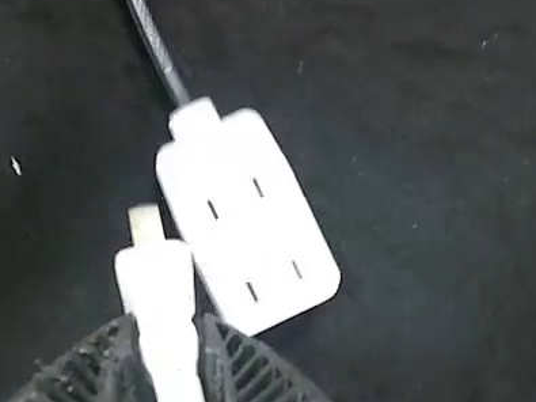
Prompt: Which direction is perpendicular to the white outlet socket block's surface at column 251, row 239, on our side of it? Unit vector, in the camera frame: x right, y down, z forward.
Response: x=0.16, y=-0.17, z=-0.97

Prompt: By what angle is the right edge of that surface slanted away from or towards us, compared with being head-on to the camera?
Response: Away by 8 deg.

